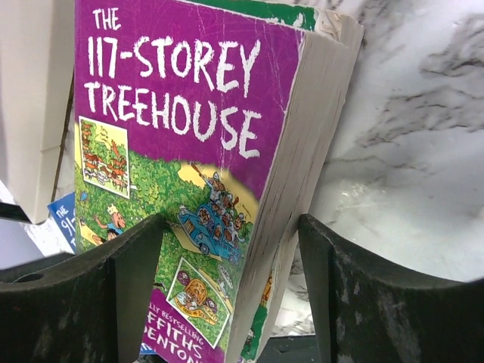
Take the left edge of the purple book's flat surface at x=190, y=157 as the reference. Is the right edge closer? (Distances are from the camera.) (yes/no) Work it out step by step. Normal (right, down, forward): (-0.50, 0.29, -0.81)
Result: yes
